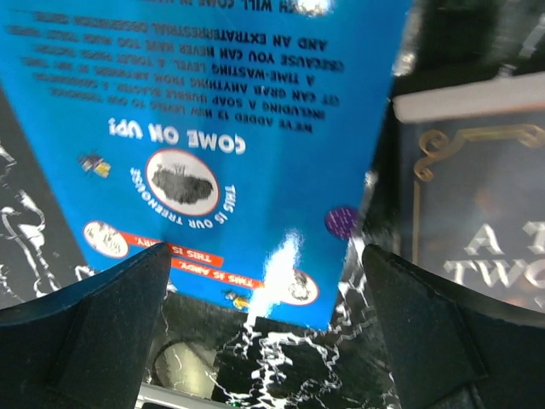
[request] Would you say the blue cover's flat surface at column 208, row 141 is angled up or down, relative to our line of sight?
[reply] Down
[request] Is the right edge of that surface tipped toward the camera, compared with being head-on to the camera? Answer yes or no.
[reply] Yes
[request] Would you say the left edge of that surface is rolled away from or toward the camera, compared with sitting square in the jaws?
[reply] Away
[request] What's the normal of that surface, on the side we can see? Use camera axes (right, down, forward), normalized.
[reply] (-0.25, 0.59, -0.77)
